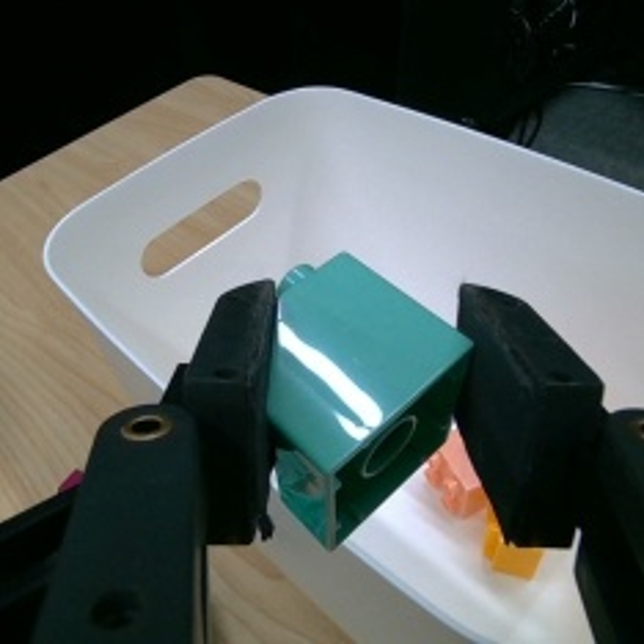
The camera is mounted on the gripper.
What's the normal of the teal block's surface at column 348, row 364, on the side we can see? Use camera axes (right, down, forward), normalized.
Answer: x=-0.06, y=-0.63, z=-0.77
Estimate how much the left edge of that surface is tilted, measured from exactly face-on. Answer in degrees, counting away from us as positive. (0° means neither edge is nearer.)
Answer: 2
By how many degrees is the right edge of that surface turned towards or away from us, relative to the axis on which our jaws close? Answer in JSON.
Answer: {"direction": "towards", "degrees": 4}
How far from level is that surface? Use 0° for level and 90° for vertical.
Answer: 3°
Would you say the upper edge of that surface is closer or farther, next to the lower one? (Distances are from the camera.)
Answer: Farther
